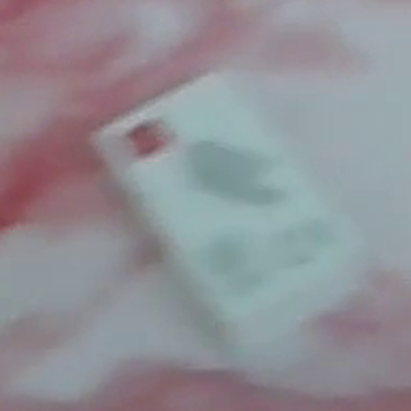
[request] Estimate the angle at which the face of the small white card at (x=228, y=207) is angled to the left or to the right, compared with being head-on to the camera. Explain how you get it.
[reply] Normal (right, down, forward): [-0.17, -0.53, -0.83]
Result: 11° to the left
